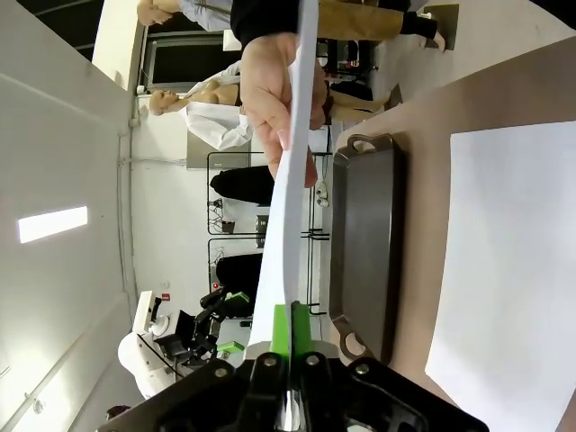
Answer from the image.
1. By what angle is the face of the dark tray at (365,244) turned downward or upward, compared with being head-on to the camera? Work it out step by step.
Normal (right, down, forward): x=-0.99, y=0.01, z=-0.15
Result: Down by 4°.
